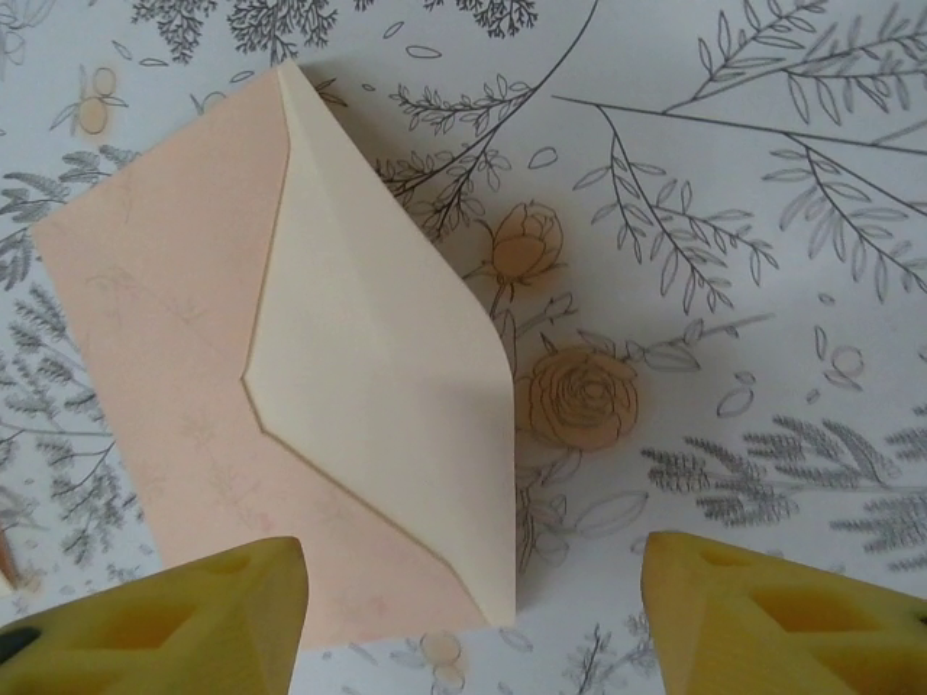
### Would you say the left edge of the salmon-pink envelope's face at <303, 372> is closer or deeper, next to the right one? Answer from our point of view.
deeper

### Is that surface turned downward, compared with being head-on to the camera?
yes

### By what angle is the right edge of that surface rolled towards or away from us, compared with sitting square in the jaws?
19 degrees towards

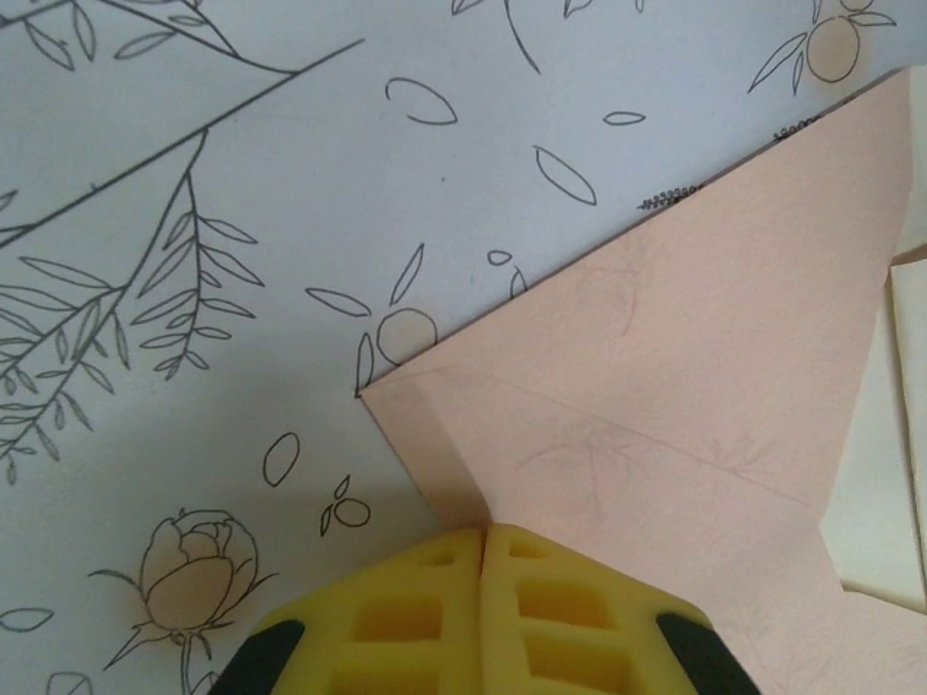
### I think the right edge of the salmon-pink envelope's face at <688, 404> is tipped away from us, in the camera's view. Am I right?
yes

